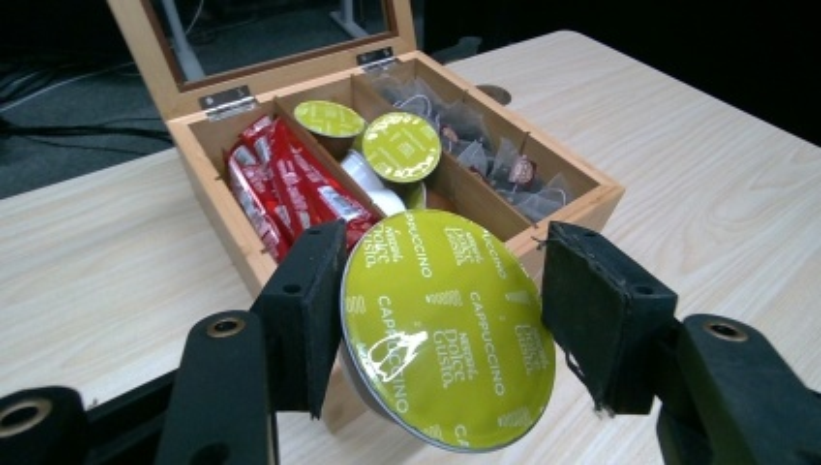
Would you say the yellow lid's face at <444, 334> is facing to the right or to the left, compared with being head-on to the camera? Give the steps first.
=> Normal (right, down, forward): x=0.28, y=-0.54, z=-0.80
Result: Right.
